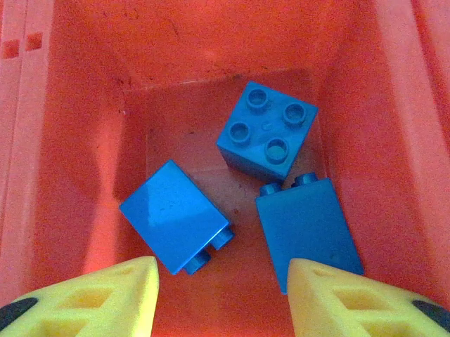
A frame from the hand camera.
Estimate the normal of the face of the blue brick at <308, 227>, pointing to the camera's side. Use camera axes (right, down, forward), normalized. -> (-0.13, -0.24, -0.96)
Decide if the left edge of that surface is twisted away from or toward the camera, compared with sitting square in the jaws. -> Away.
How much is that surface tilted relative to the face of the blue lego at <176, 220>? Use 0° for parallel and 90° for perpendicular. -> 2 degrees.
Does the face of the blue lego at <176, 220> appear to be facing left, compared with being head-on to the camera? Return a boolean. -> True
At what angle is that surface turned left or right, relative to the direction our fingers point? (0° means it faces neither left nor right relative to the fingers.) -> 9 degrees left.
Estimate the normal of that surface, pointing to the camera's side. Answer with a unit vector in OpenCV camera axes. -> (-0.11, -0.21, -0.97)
